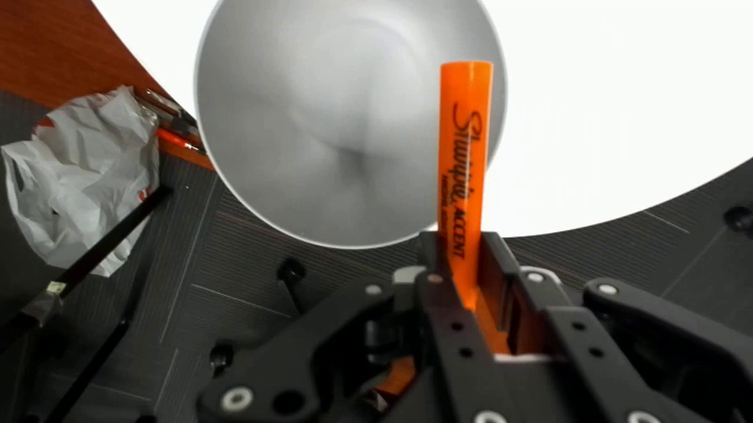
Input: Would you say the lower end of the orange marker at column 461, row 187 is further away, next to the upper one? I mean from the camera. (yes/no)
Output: Yes.
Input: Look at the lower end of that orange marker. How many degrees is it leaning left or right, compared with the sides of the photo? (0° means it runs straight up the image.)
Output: 1 degree left.
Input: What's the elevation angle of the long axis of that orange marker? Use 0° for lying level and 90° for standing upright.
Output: 7 degrees.
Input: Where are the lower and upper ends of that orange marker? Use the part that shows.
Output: column 460, row 309 and column 463, row 62
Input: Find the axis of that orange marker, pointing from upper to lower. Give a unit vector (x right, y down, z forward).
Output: x=0.05, y=0.95, z=0.32
